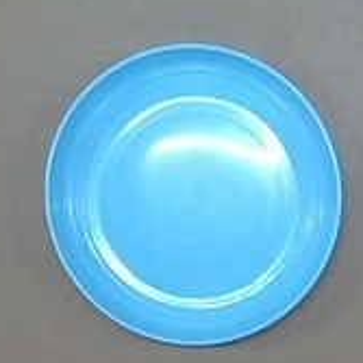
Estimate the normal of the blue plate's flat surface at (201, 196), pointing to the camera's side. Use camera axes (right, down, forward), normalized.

[-0.09, -0.04, -0.99]

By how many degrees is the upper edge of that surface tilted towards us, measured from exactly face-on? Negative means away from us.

-2

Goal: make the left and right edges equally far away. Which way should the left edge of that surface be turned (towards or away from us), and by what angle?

Turn it towards us by 4°

